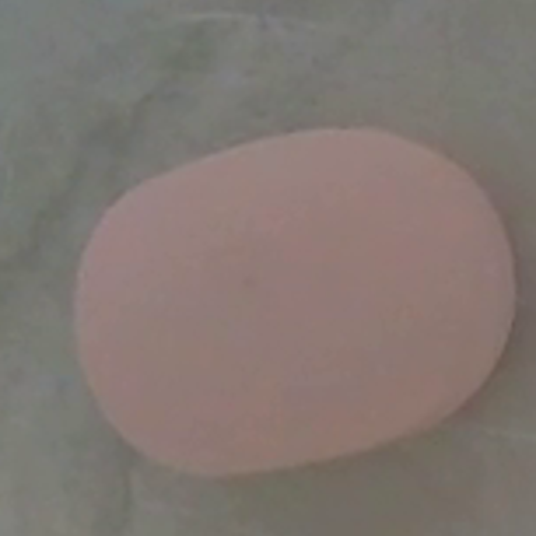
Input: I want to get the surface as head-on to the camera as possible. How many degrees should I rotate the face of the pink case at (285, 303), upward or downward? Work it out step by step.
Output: Normal (right, down, forward): [-0.45, 0.04, -0.89]
Result: Turn it 4° up
